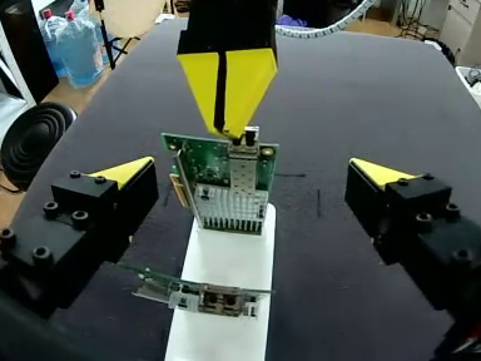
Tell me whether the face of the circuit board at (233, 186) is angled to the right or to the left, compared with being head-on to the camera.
to the left
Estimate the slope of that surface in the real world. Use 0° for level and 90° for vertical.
88°
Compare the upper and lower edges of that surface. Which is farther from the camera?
the lower edge
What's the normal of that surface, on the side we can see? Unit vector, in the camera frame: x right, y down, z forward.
x=-0.11, y=0.84, z=-0.53
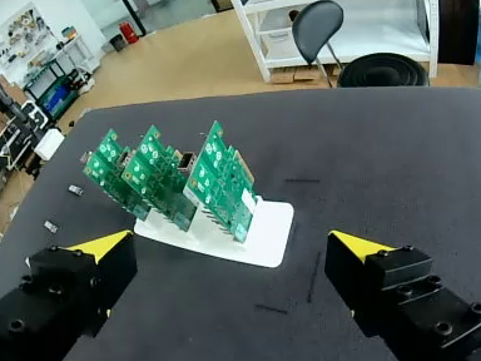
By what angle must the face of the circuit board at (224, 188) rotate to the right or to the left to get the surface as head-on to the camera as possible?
turn it 59° to the left
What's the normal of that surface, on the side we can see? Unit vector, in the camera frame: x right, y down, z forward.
x=0.88, y=0.05, z=-0.47
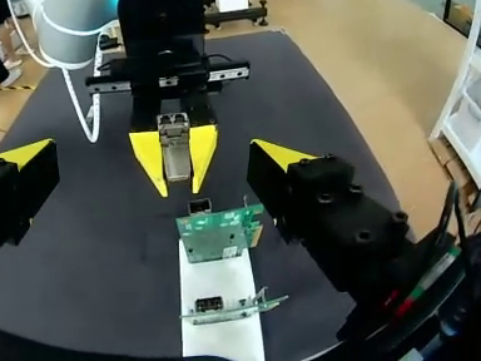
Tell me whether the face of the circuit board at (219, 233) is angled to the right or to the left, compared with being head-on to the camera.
to the right
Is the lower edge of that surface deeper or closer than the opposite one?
deeper
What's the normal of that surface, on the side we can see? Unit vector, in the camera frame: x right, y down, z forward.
x=0.24, y=0.80, z=-0.54
